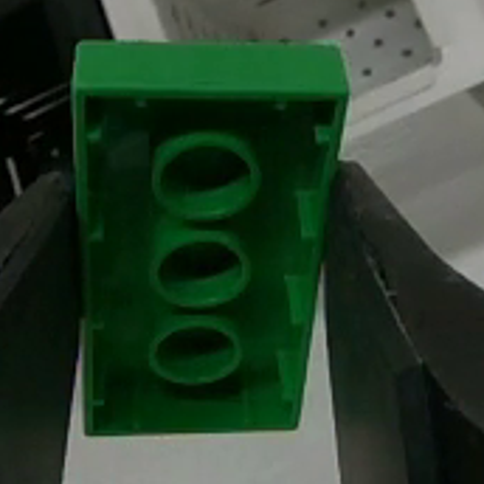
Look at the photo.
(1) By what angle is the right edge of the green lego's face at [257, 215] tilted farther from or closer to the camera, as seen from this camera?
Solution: Farther from the camera by 7 deg.
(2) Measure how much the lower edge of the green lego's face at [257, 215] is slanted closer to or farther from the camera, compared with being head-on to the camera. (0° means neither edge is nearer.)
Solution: Farther from the camera by 40 deg.
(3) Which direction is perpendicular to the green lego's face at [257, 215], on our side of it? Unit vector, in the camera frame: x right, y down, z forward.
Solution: [0.08, 0.66, -0.75]
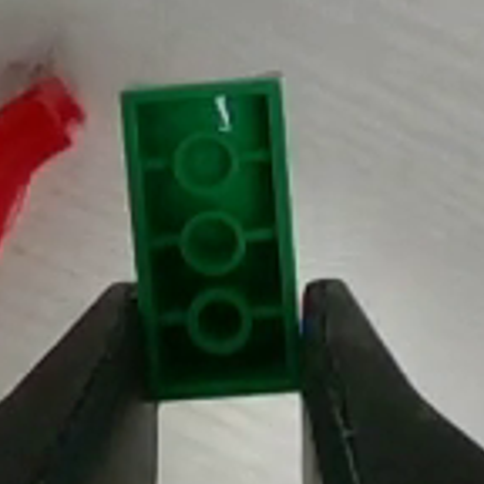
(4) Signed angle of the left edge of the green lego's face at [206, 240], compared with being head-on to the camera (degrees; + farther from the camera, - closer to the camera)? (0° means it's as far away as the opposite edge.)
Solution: 2
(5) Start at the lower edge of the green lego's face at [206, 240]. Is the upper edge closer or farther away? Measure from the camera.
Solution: Closer.
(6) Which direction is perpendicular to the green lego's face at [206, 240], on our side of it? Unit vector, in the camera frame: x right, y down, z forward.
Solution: [0.00, 0.18, -0.98]
